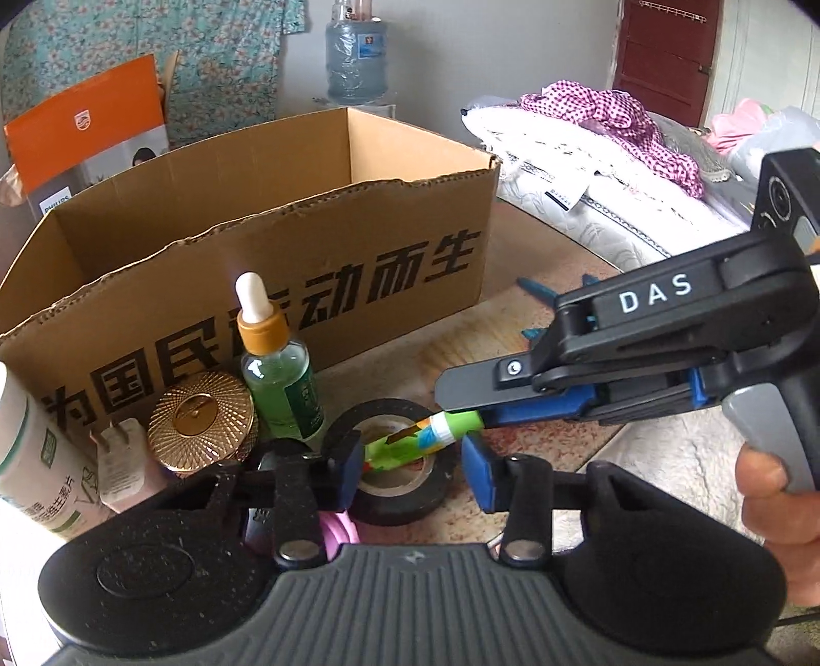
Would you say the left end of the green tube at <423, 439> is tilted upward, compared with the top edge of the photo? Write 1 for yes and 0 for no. 0
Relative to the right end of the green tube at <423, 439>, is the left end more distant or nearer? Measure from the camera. more distant
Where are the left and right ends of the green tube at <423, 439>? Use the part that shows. <366, 463> and <479, 413>
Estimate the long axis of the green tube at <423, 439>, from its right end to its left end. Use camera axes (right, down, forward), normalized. x=-0.80, y=0.48, z=0.37
